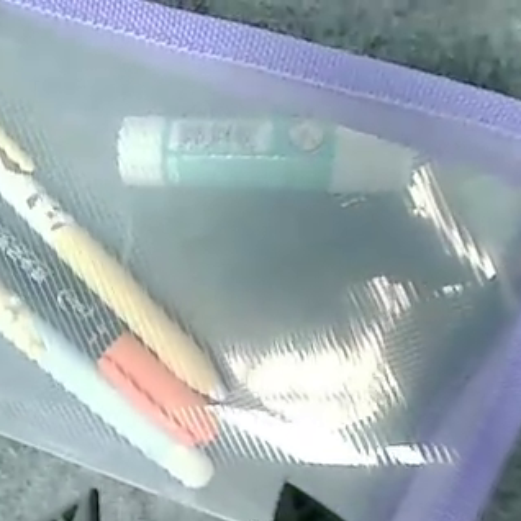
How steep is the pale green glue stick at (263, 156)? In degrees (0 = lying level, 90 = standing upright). 4°.
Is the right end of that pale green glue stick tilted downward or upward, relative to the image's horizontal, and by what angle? Downward by 4°.
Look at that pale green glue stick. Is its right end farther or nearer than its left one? Nearer.
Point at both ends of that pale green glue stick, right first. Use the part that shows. (416, 166) and (118, 147)
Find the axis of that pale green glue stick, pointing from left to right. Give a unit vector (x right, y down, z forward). (0.99, 0.11, -0.13)
